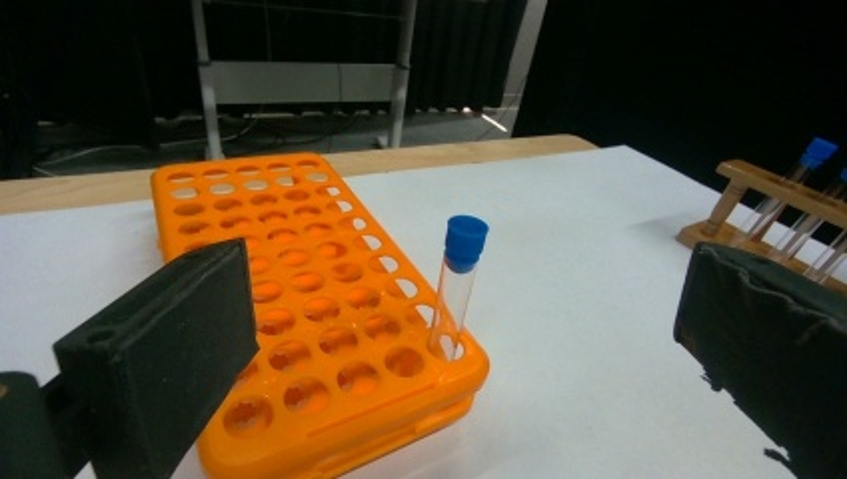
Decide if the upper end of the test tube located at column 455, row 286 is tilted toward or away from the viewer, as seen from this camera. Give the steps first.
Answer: Ends: upper column 468, row 215; lower column 440, row 358
Axis, lower to upper (right, down, forward): x=0.11, y=-0.82, z=-0.57
Result: toward
